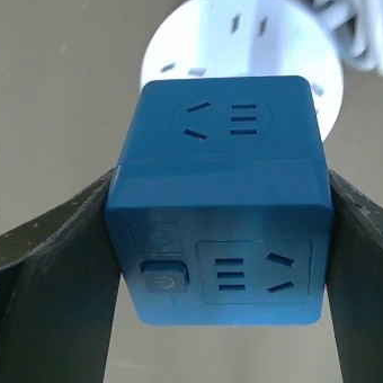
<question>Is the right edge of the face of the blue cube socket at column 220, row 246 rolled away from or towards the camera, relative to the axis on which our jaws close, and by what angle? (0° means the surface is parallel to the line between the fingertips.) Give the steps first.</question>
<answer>Normal (right, down, forward): (-0.10, 0.65, -0.76)
Line between the fingertips: (1.00, 0.01, -0.08)
Result: 2 degrees towards.</answer>
